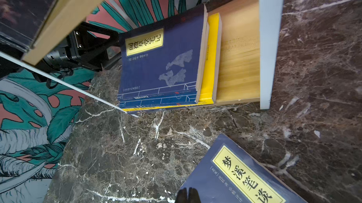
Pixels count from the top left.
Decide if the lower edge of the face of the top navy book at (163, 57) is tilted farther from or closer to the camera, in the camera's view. closer to the camera
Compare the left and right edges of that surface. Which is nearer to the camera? the right edge
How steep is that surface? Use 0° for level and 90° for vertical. 9°
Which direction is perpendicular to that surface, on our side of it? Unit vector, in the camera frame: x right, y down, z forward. [-0.50, -0.28, -0.82]
